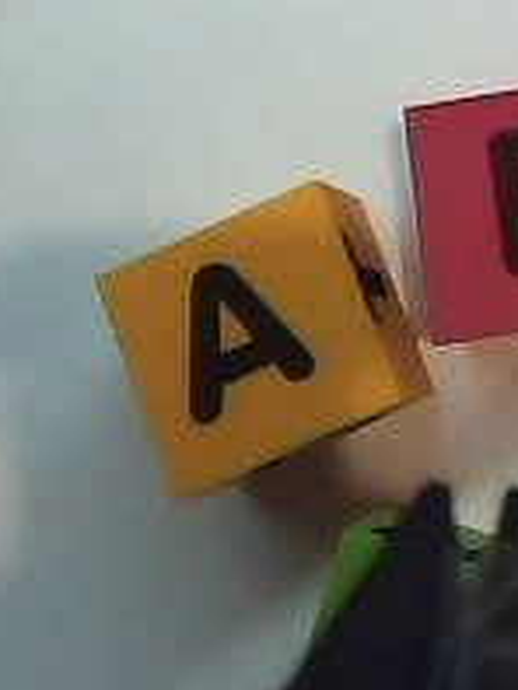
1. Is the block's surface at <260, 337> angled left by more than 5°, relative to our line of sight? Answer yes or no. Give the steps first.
Normal (right, down, forward): x=-0.26, y=-0.01, z=-0.97
Result: Yes
